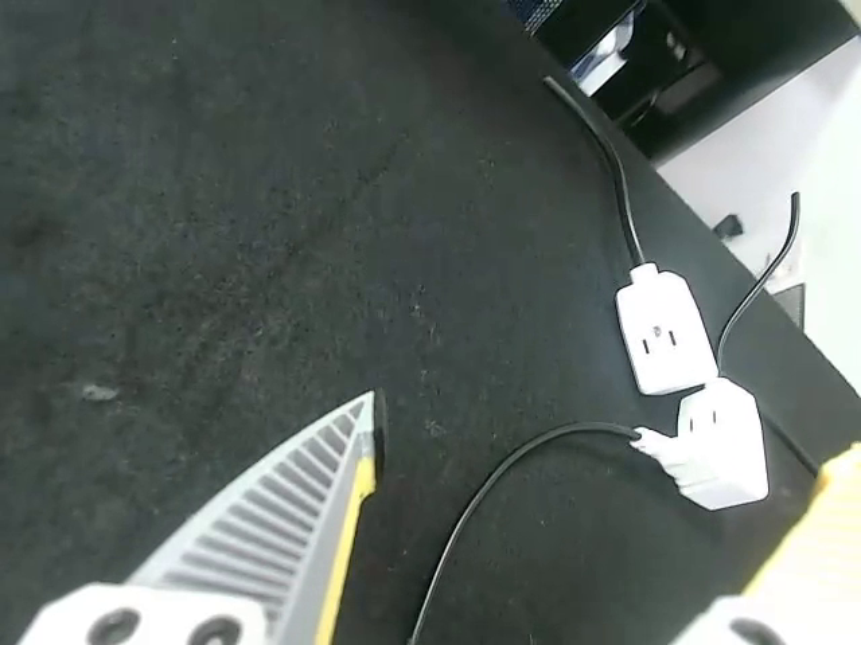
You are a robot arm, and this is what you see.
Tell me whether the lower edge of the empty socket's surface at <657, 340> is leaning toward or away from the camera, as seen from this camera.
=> Toward
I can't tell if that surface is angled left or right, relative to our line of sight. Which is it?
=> Left
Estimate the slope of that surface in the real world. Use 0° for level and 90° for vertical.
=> 63 degrees
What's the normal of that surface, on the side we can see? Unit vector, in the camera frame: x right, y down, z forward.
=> [-0.47, -0.19, -0.86]
